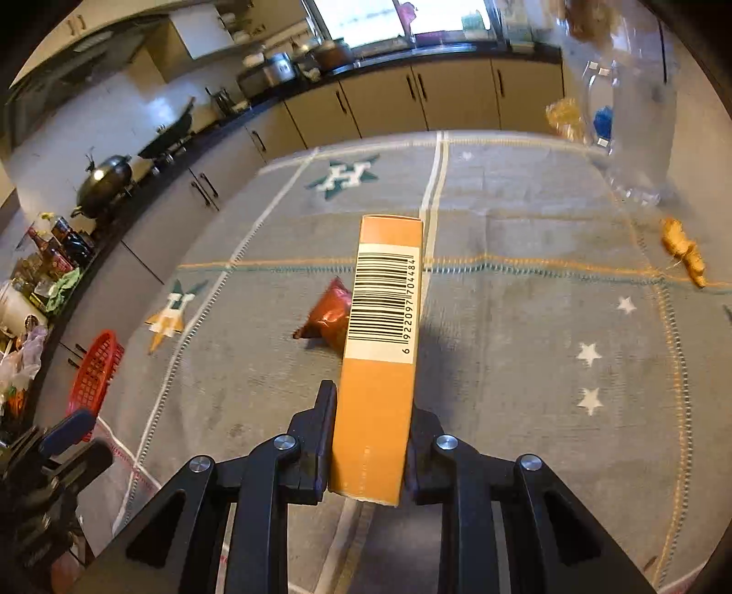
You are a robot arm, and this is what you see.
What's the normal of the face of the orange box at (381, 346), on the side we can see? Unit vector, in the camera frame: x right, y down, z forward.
x=-0.11, y=-0.35, z=-0.93
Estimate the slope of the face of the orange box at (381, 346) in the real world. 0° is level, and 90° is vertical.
20°.
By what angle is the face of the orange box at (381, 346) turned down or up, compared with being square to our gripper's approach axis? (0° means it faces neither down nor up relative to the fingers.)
Up by 32°.
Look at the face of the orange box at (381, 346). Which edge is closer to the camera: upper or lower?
Lower.
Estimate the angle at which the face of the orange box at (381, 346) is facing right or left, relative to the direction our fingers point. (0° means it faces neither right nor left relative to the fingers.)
Left by 9°.
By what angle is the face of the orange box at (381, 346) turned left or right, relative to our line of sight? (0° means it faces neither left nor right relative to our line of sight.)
Left by 3°.
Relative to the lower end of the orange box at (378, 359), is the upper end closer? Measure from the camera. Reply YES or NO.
NO
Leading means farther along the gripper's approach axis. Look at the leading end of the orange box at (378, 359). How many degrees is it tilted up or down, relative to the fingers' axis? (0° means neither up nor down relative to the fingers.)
Up by 60°.
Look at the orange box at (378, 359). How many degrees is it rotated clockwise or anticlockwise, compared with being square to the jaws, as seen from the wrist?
Clockwise by 9°.
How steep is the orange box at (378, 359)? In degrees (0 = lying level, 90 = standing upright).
16°.
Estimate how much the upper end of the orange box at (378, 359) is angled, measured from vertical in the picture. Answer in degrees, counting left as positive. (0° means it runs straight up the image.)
-7
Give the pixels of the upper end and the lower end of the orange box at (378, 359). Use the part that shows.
(394, 215) and (358, 501)
